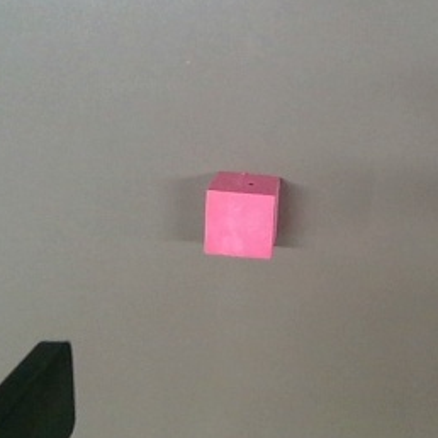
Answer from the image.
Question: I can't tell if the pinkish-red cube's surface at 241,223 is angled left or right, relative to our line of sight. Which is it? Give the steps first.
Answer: Normal (right, down, forward): (-0.17, 0.33, -0.93)
Result: left

